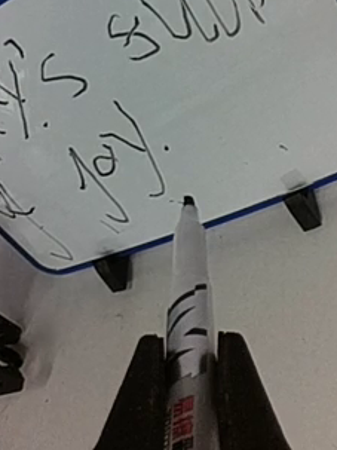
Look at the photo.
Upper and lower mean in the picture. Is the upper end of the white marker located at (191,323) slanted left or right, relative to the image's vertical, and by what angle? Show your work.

Ends: upper (190,196); lower (191,449)
Result: 0 deg

